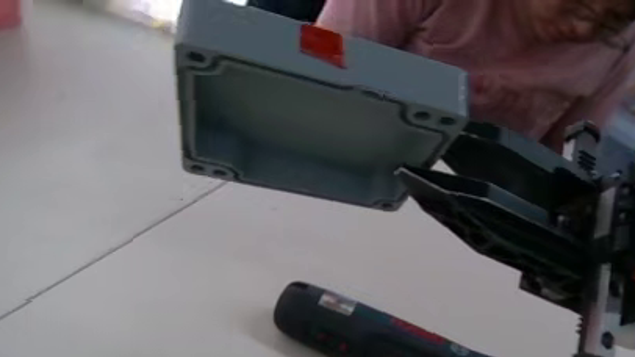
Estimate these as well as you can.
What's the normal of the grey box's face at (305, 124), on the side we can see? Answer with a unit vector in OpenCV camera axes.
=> x=-0.07, y=0.86, z=-0.50
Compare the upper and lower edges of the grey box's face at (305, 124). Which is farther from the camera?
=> The lower edge.
